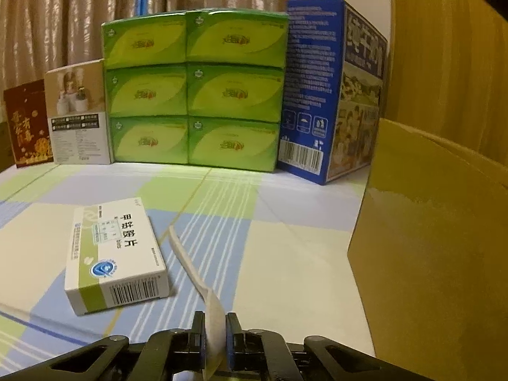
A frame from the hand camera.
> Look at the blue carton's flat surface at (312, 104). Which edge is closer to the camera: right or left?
right
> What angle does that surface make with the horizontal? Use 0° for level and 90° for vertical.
89°
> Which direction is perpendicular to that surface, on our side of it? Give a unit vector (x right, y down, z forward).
(-0.63, 0.25, -0.73)
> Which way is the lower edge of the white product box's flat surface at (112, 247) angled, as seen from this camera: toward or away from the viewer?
toward
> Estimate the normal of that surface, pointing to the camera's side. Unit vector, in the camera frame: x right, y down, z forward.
(0.10, -0.91, -0.41)
